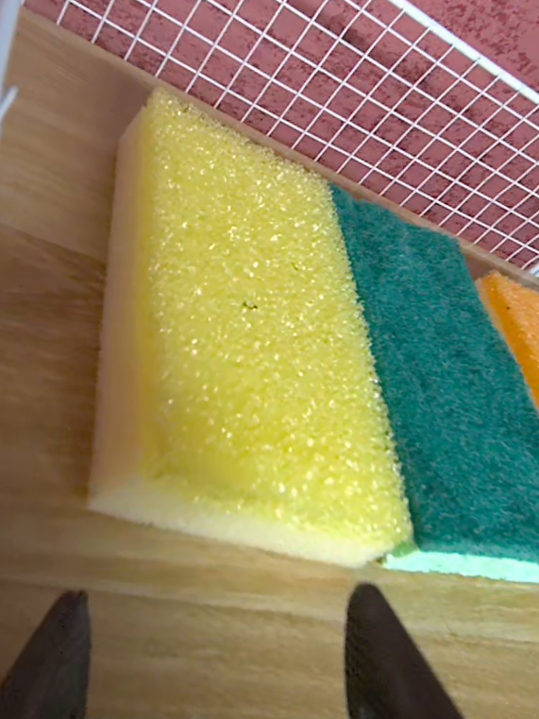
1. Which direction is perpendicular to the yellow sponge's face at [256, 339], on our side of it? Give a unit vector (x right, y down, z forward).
x=0.58, y=-0.50, z=-0.65
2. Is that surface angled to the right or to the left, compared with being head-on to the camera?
Right.
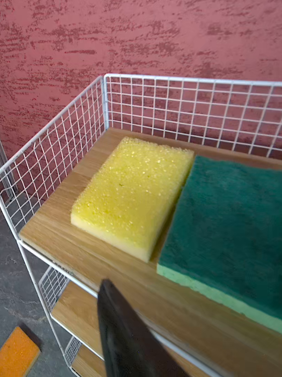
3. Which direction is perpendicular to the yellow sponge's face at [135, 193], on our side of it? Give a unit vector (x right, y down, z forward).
x=0.06, y=-0.71, z=-0.71
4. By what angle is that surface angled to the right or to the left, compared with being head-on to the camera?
Right by 4 degrees.
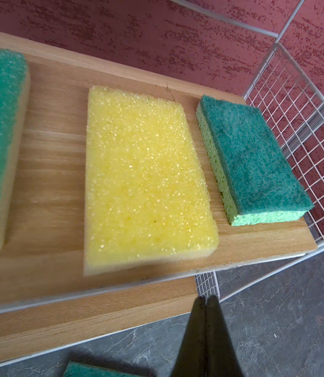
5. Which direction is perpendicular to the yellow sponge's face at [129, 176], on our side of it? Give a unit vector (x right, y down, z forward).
x=0.24, y=-0.56, z=-0.79
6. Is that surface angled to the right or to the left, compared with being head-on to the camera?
Right.
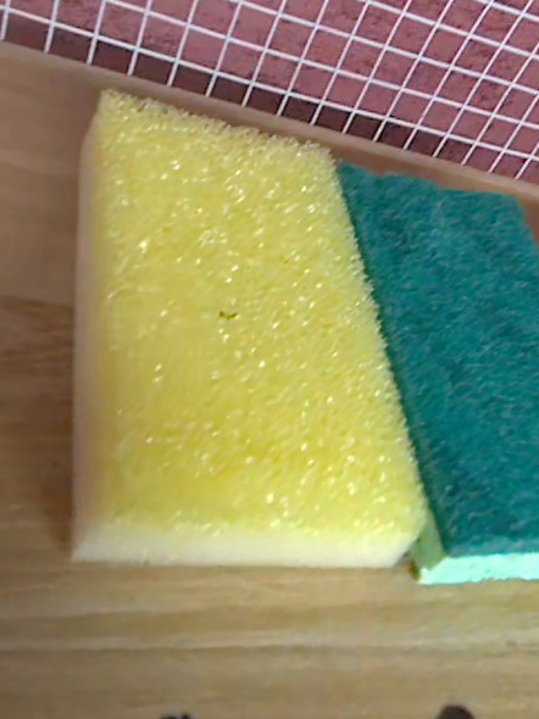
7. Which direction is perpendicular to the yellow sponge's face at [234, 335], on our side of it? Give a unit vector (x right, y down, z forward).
x=0.37, y=-0.60, z=-0.70
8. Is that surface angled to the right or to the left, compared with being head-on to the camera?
Right.
